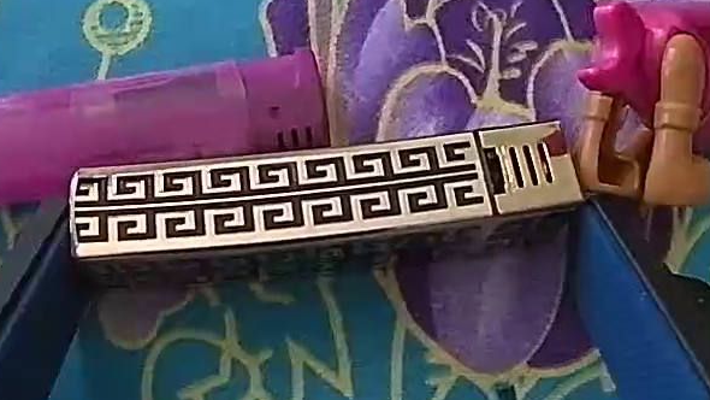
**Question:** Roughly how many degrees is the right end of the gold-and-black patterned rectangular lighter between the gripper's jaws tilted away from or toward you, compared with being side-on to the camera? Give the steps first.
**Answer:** Ends: right (578, 163); left (67, 225)
Axis, left to right (right, down, forward): [0.98, -0.13, 0.12]
Result: away by 5°

